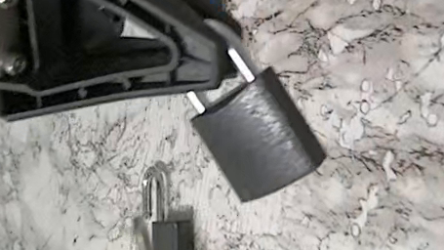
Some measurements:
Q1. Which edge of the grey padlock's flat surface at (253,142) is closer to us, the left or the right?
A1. the right edge

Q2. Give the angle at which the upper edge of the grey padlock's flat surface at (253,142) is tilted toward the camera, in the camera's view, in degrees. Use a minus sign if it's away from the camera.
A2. 21

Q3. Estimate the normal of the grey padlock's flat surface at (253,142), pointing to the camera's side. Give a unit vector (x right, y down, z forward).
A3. (-0.40, 0.31, -0.86)

